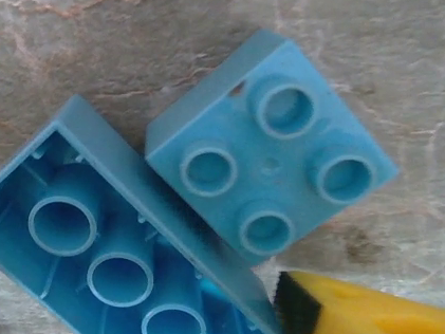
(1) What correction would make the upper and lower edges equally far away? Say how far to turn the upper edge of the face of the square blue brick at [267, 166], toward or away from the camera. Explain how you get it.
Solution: Normal (right, down, forward): [0.11, 0.40, -0.91]
Result: Turn it 24 deg away from the camera
